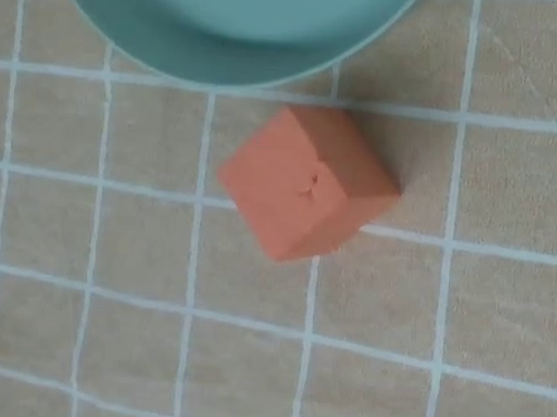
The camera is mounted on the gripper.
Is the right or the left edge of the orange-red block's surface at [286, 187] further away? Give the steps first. Normal (right, down, forward): (-0.54, 0.07, -0.84)
Result: Left
